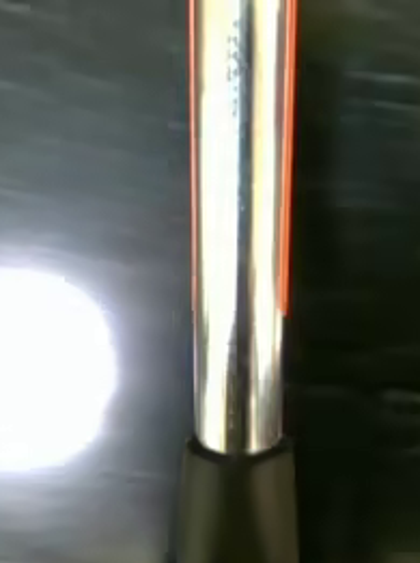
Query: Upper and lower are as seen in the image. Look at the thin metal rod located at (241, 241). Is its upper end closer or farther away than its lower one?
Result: closer
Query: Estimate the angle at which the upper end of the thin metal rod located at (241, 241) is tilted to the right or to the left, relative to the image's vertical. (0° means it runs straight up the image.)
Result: 1 degree right
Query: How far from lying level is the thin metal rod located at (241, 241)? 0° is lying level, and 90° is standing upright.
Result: 4 degrees
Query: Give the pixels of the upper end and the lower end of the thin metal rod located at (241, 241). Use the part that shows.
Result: (244, 0) and (238, 454)
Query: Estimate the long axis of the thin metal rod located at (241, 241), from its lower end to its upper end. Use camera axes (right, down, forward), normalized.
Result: (0.00, -0.98, -0.20)
